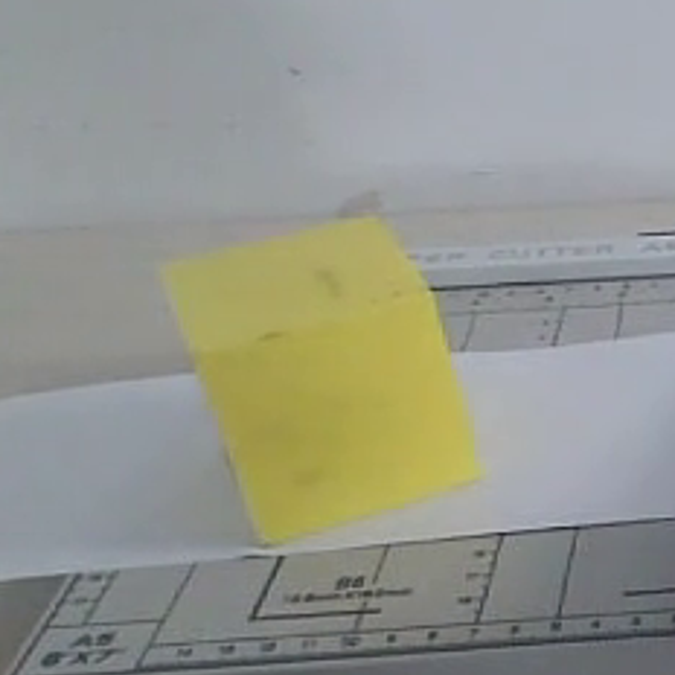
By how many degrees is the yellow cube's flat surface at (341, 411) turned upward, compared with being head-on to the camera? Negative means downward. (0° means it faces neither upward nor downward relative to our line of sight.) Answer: -26
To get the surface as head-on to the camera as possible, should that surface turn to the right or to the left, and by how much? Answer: Turn it 15° left
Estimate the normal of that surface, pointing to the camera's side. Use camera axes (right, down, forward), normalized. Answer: (0.22, 0.39, -0.89)
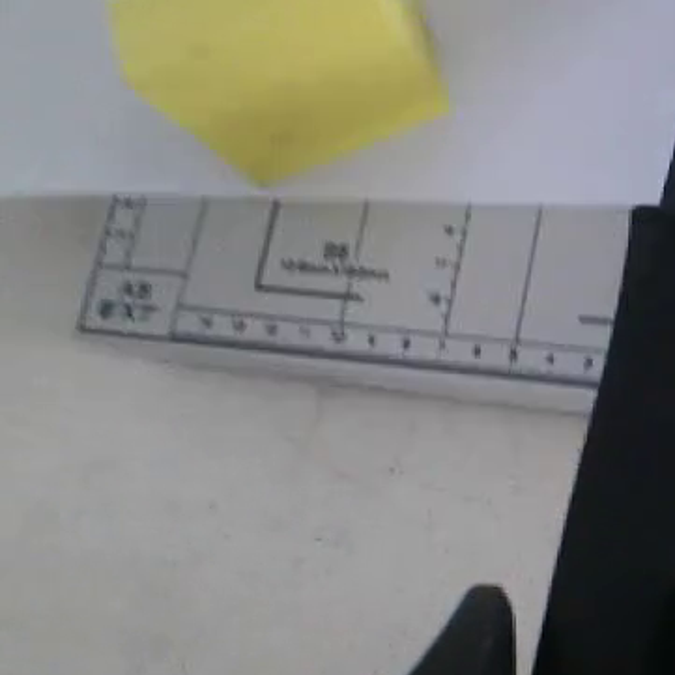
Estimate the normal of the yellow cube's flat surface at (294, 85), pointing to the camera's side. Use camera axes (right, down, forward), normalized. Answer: (0.23, 0.90, -0.37)
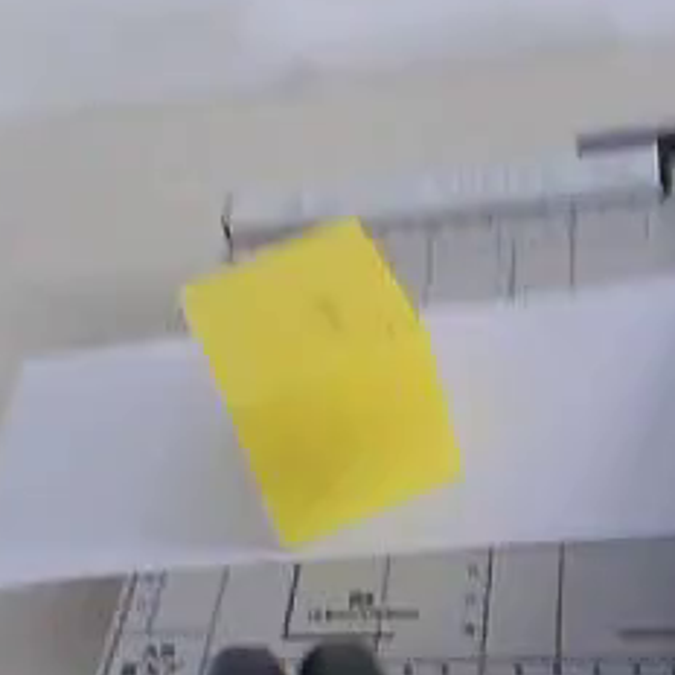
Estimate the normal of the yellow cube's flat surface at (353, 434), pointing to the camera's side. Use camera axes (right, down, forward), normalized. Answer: (0.33, 0.55, -0.76)
